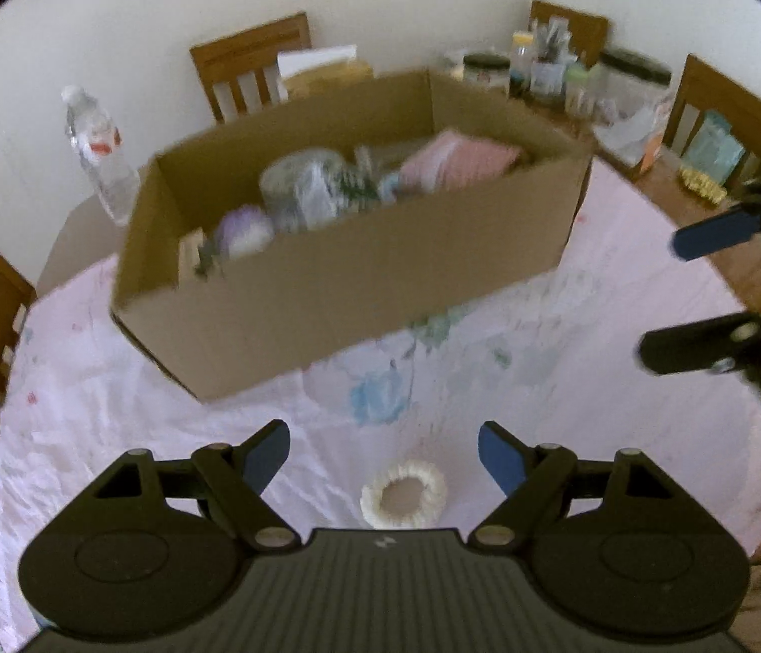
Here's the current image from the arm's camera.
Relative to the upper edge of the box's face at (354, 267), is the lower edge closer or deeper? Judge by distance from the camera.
Deeper
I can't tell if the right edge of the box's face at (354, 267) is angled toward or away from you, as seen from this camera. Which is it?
Away
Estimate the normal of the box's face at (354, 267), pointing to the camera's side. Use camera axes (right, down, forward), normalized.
(0.36, 0.76, -0.55)
